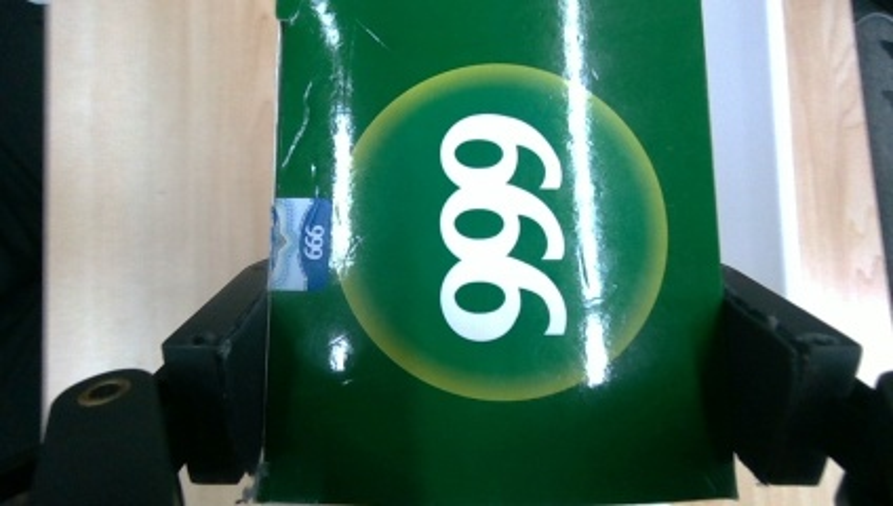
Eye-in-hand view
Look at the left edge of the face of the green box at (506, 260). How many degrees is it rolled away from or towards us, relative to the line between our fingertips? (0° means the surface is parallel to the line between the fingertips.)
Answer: Towards by 1 degree
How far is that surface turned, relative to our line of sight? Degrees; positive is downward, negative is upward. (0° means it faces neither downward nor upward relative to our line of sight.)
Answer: -3
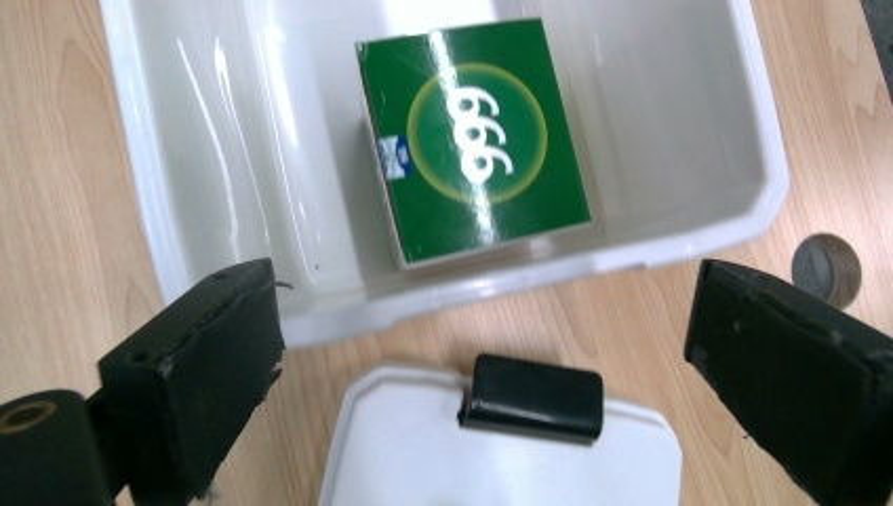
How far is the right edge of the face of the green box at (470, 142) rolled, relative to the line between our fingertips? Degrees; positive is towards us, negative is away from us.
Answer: -7
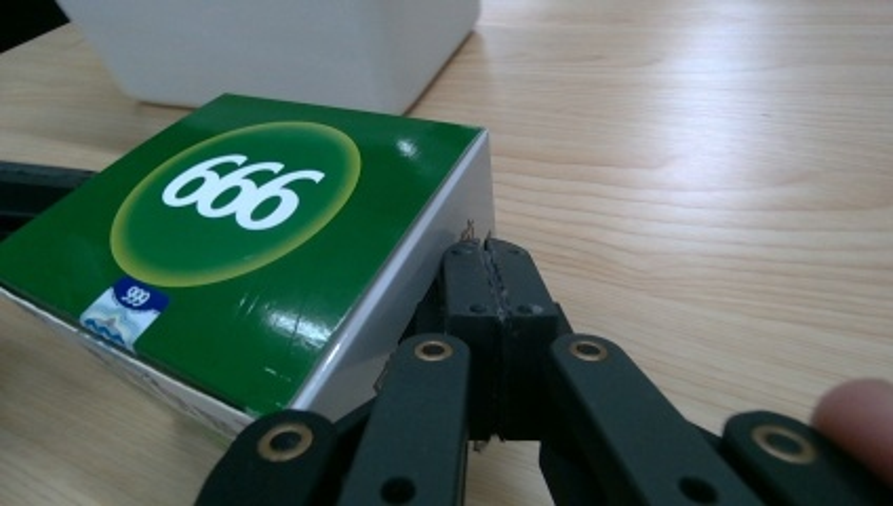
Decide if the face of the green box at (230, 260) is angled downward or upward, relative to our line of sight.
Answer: Up
